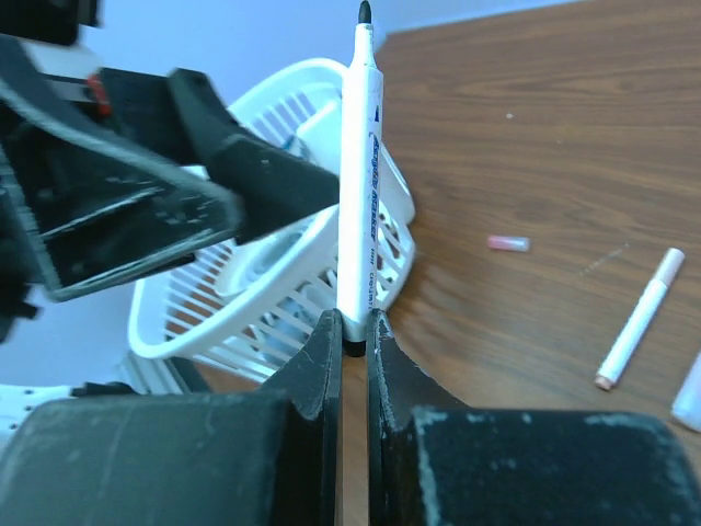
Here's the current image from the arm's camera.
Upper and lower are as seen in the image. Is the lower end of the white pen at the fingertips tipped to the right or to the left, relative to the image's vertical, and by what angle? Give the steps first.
Ends: lower column 353, row 344; upper column 366, row 0
Result: left by 2°
